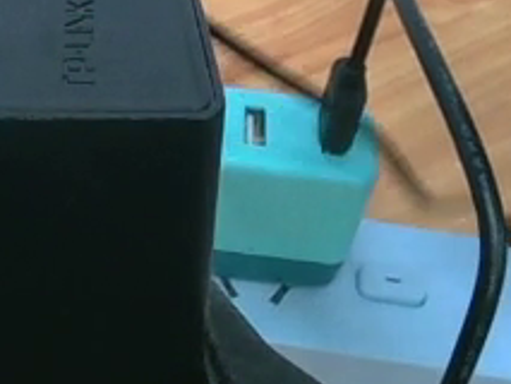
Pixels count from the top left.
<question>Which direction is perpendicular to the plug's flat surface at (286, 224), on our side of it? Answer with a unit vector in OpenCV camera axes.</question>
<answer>(0.04, 0.76, -0.65)</answer>
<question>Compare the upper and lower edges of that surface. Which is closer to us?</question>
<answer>Upper</answer>
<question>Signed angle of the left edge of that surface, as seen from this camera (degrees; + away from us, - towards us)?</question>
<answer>-5</answer>
